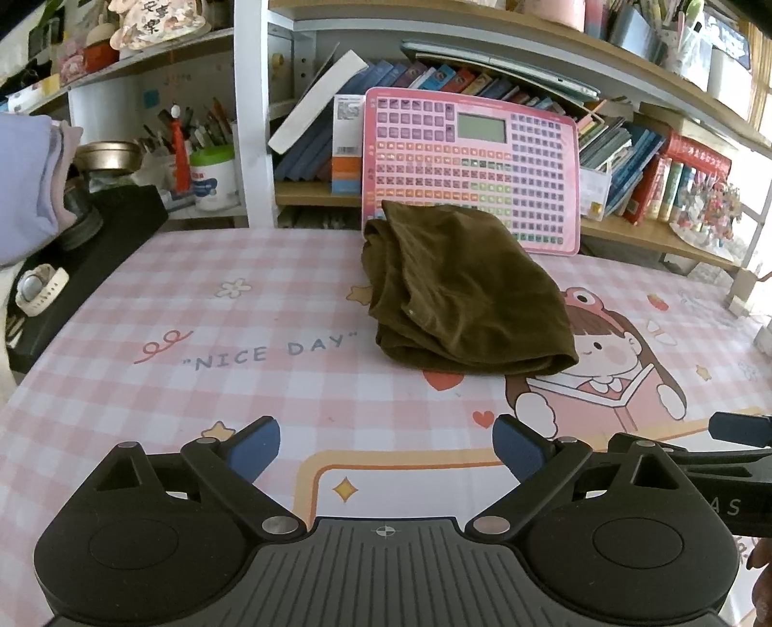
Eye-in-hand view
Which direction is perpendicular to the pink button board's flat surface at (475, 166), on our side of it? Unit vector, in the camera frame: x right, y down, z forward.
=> (0.09, 0.18, -0.98)
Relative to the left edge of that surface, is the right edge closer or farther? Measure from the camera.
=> farther
